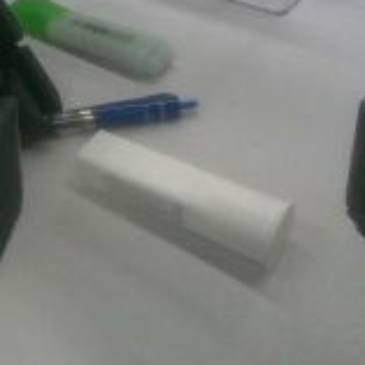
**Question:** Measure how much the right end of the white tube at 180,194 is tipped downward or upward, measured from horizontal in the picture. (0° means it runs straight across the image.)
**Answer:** down by 24 degrees

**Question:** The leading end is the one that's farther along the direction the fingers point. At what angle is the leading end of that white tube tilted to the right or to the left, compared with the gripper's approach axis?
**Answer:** left by 55 degrees

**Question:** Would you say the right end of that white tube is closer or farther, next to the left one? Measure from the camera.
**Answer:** closer

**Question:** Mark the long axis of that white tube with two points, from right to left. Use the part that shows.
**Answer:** 286,240 and 80,150

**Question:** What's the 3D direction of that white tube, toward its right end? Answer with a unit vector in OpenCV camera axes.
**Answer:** x=0.85, y=0.35, z=-0.38

